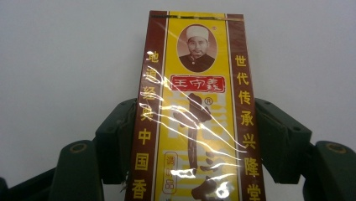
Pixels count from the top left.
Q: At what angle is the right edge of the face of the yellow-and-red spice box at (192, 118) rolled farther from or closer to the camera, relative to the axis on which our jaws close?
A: 0 degrees.
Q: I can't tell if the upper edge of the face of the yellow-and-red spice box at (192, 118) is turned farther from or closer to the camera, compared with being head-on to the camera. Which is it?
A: Farther.
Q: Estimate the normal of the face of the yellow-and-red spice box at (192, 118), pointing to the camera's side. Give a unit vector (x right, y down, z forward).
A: (0.02, -0.34, -0.94)
